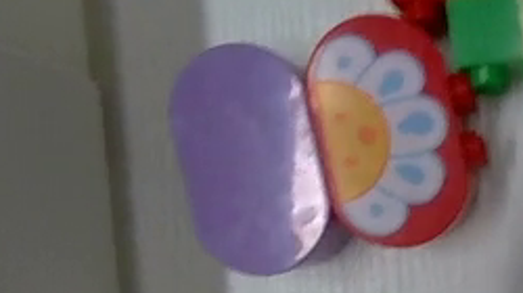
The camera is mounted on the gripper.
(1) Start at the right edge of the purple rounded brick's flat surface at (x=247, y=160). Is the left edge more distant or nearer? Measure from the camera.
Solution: More distant.
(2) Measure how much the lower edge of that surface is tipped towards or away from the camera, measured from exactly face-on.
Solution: Towards by 3°.
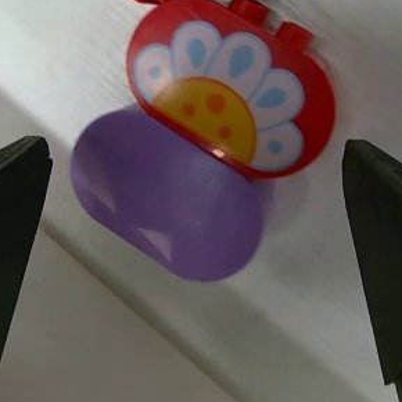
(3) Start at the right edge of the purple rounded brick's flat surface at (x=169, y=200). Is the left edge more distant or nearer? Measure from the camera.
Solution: More distant.
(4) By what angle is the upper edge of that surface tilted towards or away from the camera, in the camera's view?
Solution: Towards by 19°.
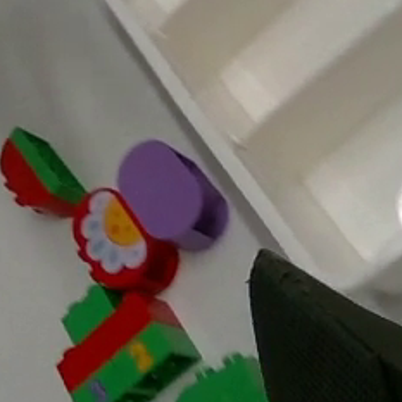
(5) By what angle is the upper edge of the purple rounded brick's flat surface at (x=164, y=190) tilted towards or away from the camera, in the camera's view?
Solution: Away by 21°.
